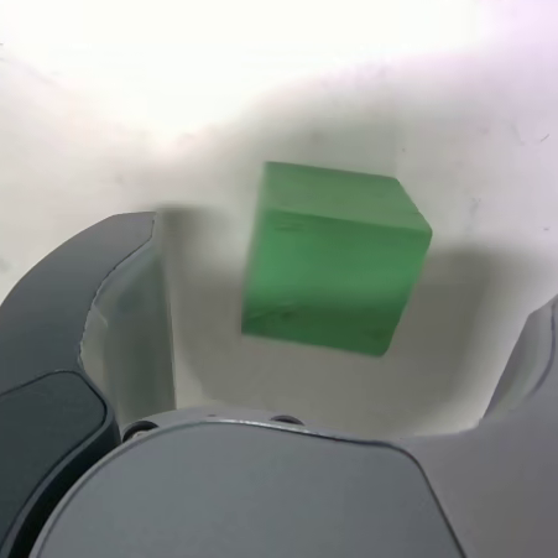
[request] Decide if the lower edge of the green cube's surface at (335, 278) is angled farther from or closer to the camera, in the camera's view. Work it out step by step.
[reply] Normal (right, down, forward): x=0.12, y=0.40, z=-0.91
Result: farther from the camera
